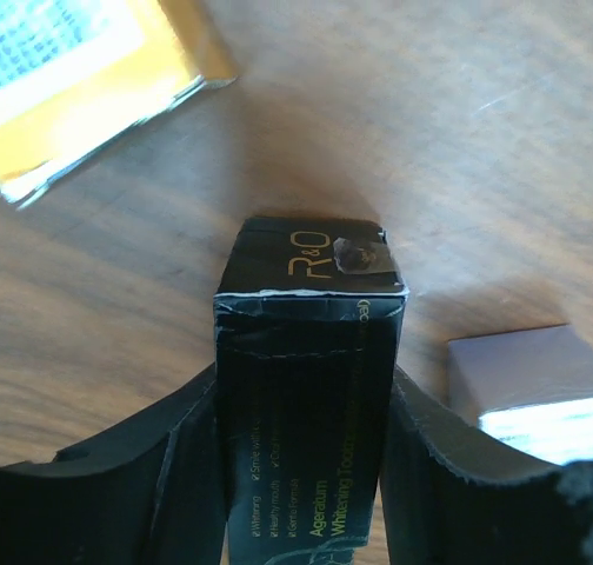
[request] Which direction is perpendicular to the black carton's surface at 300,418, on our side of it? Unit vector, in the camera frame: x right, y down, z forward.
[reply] x=-0.02, y=0.42, z=-0.91
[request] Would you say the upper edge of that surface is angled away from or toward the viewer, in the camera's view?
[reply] toward
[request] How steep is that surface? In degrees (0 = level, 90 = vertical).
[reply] 1 degree
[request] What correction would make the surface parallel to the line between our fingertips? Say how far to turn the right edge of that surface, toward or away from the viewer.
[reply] turn it 3 degrees toward the viewer
